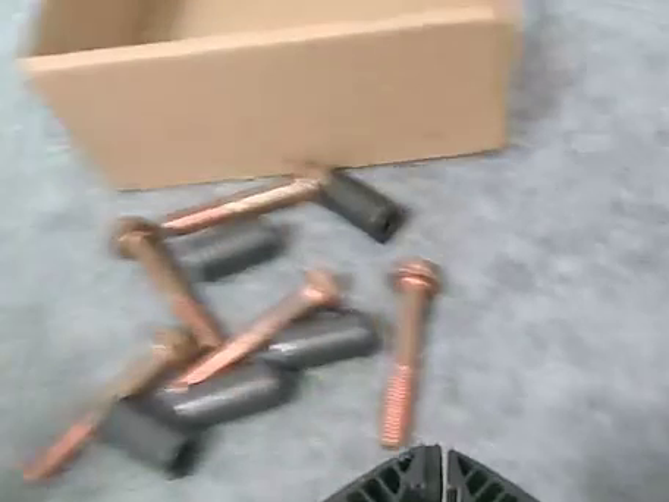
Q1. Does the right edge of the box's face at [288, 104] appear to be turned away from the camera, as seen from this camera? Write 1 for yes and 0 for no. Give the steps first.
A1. Normal (right, down, forward): (-0.12, 0.81, -0.57)
Result: 0

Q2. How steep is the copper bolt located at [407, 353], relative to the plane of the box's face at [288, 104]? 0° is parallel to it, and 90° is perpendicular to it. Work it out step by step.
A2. Ends: upper [421, 259]; lower [392, 449]
Axis, lower to upper (right, down, forward): (0.19, -0.84, 0.50)
Other normal: (-0.12, 0.81, -0.57)
Result: 84°

